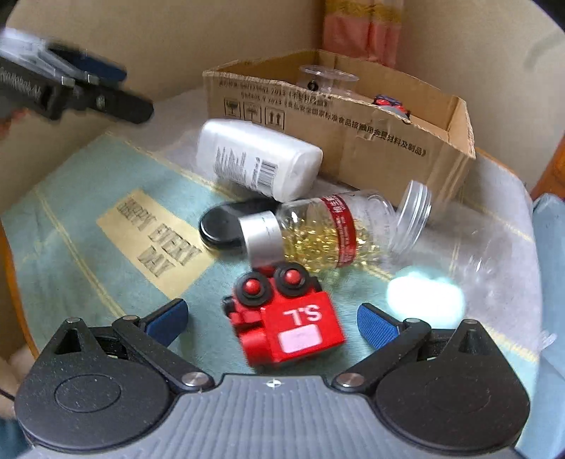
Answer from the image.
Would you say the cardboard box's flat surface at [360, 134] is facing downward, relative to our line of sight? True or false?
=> true
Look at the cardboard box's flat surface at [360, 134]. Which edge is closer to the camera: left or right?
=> the right edge
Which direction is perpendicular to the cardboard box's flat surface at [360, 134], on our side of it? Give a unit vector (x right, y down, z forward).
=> (-0.53, 0.61, -0.58)
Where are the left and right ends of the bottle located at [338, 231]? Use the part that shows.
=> [242, 241] and [433, 222]
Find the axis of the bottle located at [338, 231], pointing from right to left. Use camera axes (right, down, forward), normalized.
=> (-0.98, 0.10, -0.17)
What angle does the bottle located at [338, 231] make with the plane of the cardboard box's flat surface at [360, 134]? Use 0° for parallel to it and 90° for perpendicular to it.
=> 43°
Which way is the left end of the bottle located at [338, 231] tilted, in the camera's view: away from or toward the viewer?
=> toward the viewer
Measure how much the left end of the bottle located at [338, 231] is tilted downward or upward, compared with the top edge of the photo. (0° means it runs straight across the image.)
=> 6° downward
